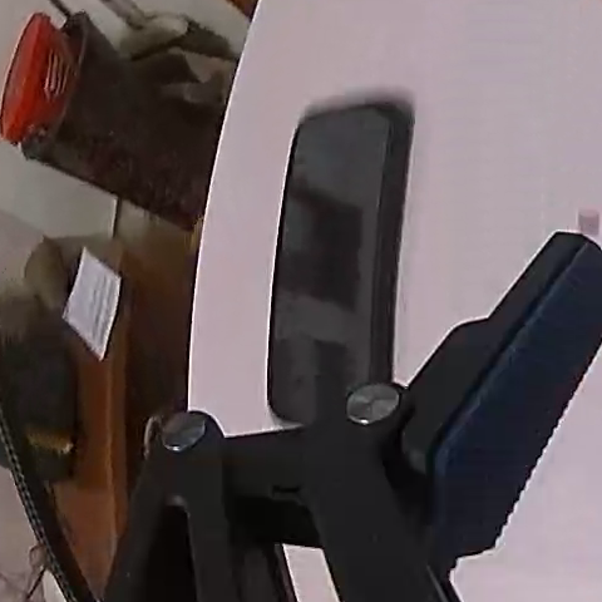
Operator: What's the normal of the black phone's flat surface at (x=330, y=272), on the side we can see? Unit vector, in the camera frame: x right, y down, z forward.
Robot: [-0.71, -0.20, -0.67]
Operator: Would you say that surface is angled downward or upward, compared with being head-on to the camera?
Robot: up
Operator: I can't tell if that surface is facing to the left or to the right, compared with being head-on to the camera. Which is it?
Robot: left
